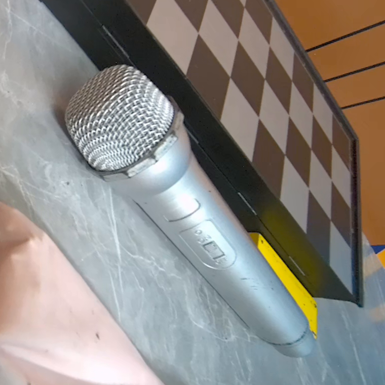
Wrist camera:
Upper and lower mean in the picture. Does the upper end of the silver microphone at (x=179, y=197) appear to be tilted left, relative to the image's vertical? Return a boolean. True
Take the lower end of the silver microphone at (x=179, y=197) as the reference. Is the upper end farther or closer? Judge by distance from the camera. Closer.
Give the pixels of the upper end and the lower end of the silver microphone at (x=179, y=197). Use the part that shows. (x=89, y=80) and (x=300, y=357)
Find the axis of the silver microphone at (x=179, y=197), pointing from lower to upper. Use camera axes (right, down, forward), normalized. (-0.38, -0.59, -0.71)
